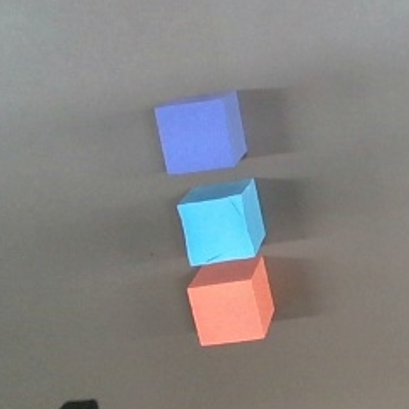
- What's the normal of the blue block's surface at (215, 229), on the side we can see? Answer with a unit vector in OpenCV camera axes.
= [-0.24, 0.30, -0.92]
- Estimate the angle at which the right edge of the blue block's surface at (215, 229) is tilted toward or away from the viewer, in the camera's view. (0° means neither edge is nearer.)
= 14° toward.
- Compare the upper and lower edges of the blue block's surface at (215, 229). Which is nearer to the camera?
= Upper.
